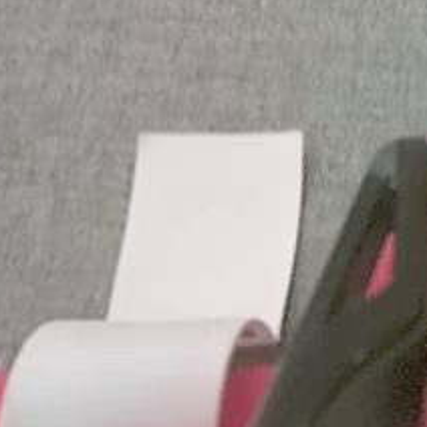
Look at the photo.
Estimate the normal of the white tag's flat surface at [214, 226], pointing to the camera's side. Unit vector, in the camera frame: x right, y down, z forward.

[-0.22, -0.44, -0.87]

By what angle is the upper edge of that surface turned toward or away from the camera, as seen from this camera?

26 deg away

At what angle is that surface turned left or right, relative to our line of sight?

14 deg left

